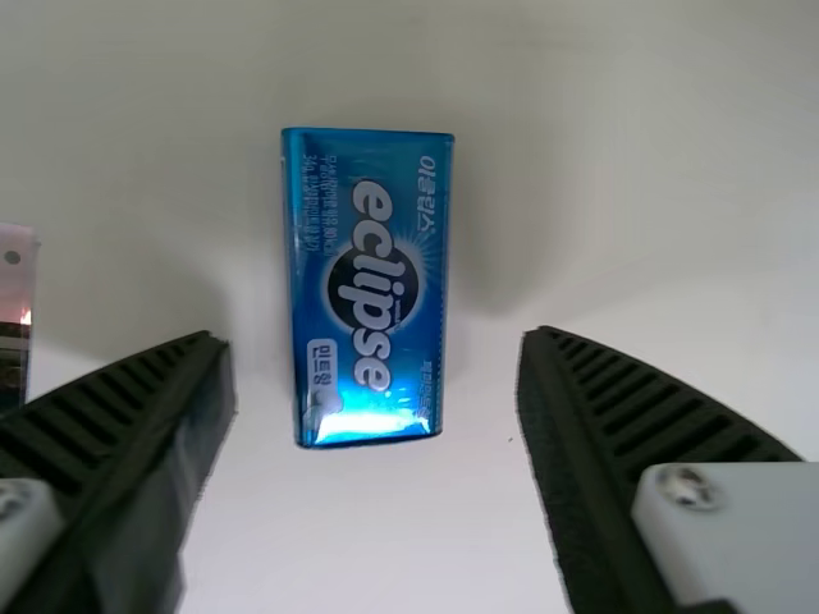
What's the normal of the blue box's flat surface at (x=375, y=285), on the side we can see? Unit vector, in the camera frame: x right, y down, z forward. (0.21, 0.27, -0.94)
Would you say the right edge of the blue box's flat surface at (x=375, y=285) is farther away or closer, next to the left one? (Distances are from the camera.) Farther away.
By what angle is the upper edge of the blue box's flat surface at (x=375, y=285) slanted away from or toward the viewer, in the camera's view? Toward by 14°.
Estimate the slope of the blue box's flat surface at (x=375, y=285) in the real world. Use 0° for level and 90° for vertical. 2°.
